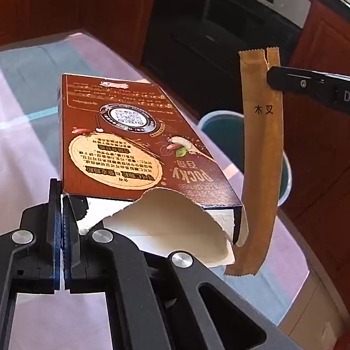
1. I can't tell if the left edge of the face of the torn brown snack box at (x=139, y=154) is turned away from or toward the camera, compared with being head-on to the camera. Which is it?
toward the camera
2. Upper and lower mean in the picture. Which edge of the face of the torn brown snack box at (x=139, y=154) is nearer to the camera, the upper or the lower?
the lower edge
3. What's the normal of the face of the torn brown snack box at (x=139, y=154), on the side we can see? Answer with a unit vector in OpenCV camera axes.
[0.37, -0.75, -0.55]
